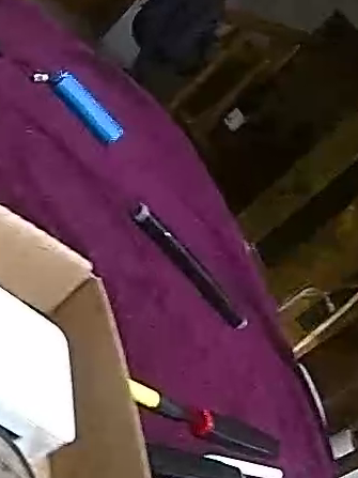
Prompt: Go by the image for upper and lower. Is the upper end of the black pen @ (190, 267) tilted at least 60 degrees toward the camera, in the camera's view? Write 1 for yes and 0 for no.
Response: 0

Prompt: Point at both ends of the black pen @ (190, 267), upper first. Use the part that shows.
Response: (134, 208) and (243, 328)

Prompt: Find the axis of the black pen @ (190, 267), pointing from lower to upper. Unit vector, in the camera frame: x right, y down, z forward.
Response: x=-0.60, y=-0.58, z=-0.55

